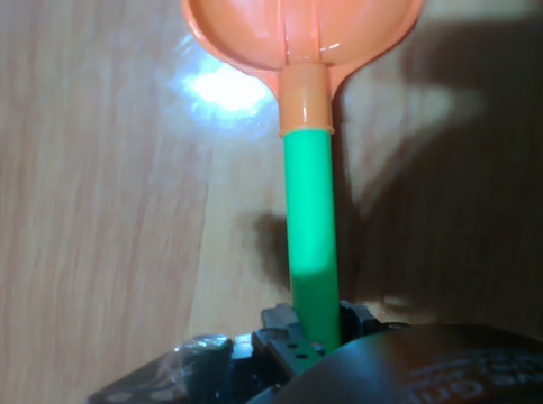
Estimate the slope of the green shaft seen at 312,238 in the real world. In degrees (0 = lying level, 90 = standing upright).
21 deg.
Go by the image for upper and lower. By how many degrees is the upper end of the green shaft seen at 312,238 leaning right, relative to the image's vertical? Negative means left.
-4
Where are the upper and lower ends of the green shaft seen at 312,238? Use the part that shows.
306,129 and 320,351
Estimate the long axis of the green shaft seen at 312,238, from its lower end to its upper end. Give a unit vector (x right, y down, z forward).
[-0.05, -0.99, 0.15]
